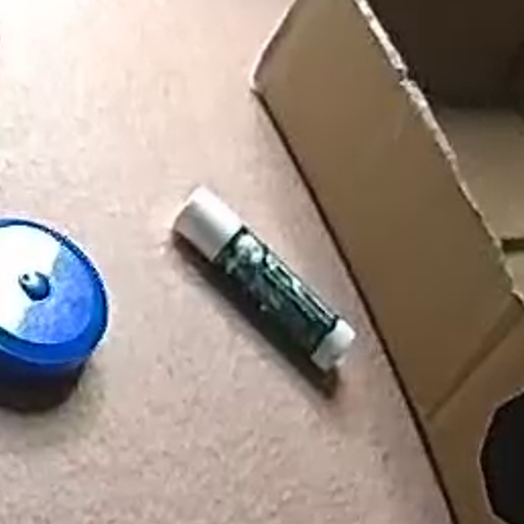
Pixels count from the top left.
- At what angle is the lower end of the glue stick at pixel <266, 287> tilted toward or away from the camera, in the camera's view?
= Away from the camera by 1°
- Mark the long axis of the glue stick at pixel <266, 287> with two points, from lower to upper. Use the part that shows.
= <347, 374> and <182, 203>
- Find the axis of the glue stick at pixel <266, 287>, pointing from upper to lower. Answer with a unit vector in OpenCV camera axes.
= [0.73, 0.68, 0.00]
